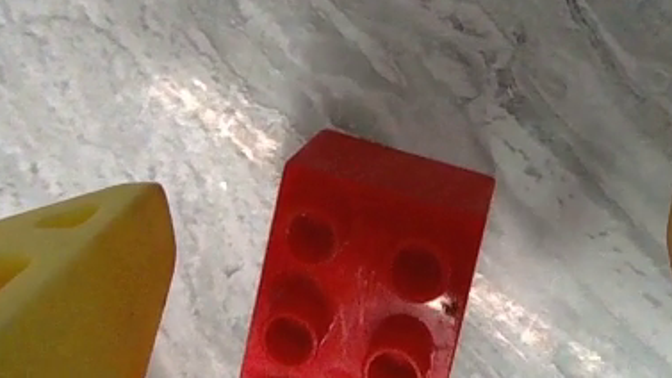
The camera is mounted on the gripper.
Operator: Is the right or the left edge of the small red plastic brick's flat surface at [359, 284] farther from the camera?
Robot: Left.
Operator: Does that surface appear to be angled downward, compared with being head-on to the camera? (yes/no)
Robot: Yes.
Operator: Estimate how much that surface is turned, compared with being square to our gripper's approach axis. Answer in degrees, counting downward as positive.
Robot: -27
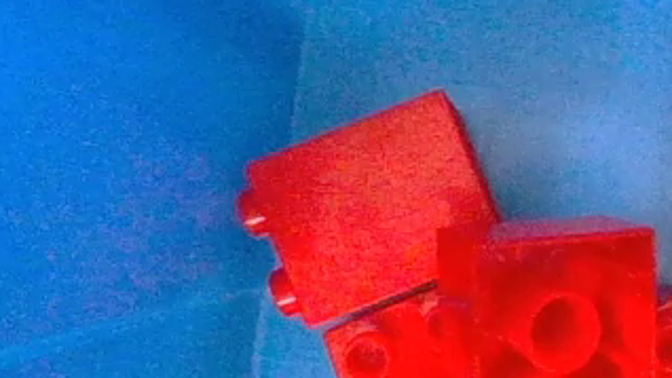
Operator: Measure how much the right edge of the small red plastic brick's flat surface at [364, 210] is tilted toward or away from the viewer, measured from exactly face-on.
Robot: 10° toward.
